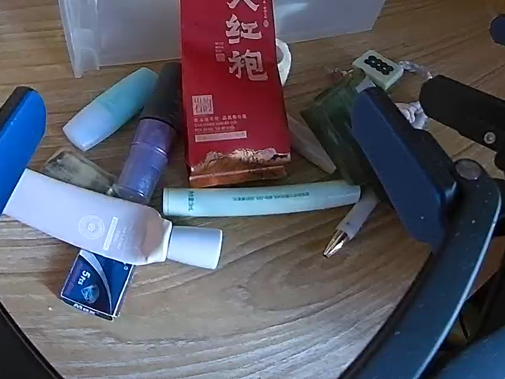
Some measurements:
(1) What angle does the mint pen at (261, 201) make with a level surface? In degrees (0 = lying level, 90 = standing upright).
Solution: 0°
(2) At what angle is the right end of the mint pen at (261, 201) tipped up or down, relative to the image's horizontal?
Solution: up by 4°
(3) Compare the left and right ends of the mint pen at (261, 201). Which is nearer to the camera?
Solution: the left end
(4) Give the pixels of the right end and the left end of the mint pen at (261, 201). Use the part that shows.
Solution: (360, 189) and (161, 203)
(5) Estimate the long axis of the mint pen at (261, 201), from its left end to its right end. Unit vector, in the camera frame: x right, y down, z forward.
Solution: x=0.98, y=-0.04, z=0.21
